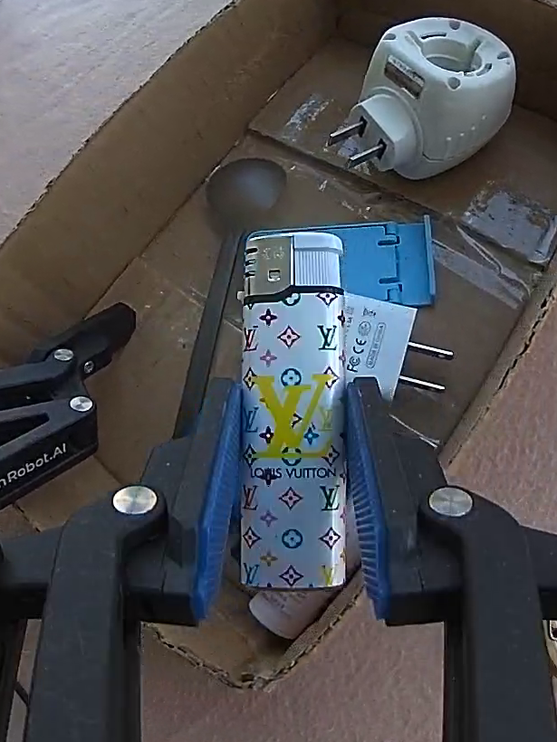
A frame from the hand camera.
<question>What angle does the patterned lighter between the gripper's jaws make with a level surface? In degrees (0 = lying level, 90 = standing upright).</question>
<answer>12°</answer>
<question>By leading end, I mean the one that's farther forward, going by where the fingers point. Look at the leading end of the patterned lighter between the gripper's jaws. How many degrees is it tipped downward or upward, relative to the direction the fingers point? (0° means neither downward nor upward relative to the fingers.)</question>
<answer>59° up</answer>
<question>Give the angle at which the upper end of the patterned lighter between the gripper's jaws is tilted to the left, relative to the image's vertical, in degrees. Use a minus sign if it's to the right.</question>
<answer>0</answer>
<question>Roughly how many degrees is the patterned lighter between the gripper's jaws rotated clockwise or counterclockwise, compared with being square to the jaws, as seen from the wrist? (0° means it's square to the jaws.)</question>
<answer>0°</answer>
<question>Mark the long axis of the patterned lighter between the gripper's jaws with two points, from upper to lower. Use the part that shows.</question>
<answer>[294, 232] and [292, 589]</answer>
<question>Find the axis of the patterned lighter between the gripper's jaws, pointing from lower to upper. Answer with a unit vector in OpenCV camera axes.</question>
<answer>(0.01, -1.00, 0.07)</answer>
